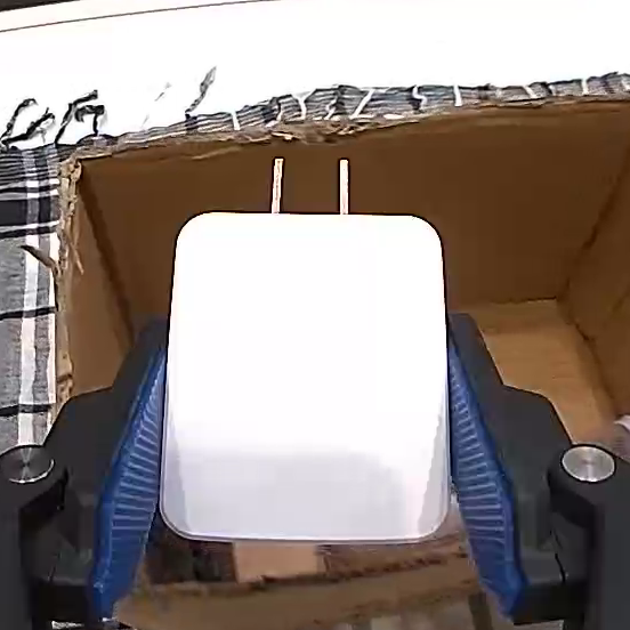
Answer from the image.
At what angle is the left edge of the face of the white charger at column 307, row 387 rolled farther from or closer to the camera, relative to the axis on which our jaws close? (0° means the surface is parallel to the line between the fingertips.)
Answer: Farther by 1°.
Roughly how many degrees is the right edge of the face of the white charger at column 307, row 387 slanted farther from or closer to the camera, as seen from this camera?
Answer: 0°.
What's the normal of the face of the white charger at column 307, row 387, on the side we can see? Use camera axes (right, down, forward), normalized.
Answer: x=0.01, y=-0.19, z=-0.98
